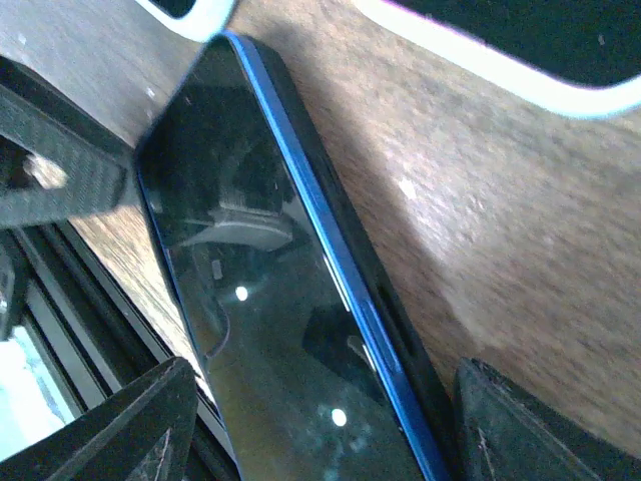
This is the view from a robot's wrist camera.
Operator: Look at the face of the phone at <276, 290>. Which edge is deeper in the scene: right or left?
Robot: Left.
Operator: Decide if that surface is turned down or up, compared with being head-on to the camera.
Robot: Down.
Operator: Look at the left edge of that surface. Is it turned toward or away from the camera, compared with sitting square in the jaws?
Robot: Away.
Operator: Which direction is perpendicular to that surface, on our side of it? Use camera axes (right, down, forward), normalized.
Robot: [-0.63, 0.09, -0.77]
